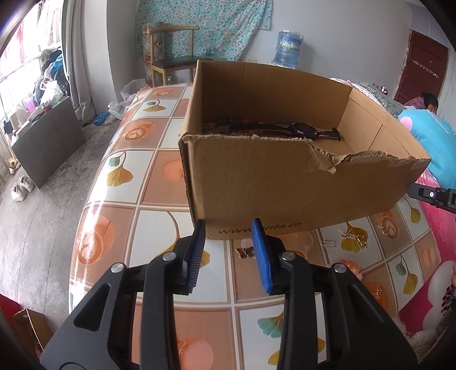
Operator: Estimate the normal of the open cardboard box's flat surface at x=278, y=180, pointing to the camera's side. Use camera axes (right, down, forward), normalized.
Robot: [0.09, 0.77, -0.64]
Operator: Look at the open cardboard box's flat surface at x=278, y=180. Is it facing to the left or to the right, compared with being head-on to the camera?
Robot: Right.
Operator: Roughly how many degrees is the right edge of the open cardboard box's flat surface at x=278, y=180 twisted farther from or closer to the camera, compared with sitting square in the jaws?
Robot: Farther by 5°.
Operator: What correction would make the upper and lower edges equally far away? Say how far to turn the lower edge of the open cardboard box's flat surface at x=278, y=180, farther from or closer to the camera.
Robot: Turn it closer to the camera by 51°.
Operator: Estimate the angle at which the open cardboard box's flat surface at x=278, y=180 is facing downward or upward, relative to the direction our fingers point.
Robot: Down by 34°.
